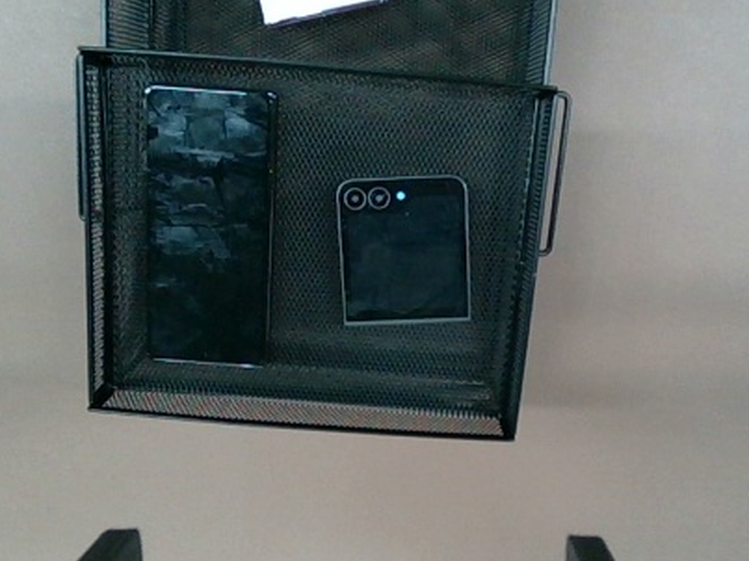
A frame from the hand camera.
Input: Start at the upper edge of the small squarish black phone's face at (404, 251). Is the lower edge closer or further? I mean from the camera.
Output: further
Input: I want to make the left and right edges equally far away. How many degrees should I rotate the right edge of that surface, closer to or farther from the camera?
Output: turn it closer to the camera by 2 degrees
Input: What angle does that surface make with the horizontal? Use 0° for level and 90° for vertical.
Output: 5 degrees
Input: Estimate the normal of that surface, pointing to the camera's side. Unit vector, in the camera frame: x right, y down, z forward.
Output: (0.00, 0.30, -0.95)
